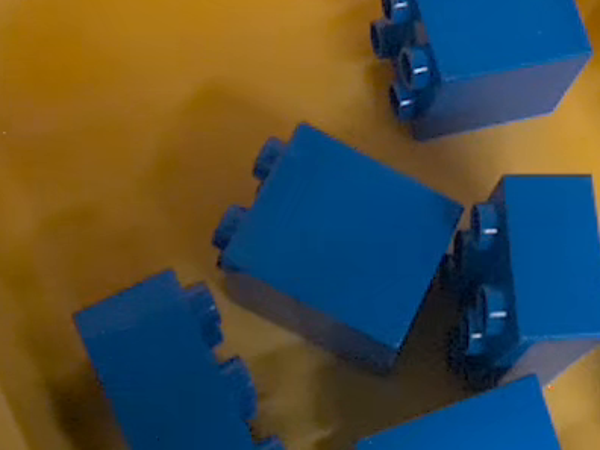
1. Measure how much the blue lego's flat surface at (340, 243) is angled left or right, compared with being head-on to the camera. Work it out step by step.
Normal (right, down, forward): (0.02, -0.30, -0.95)
Result: right by 3°
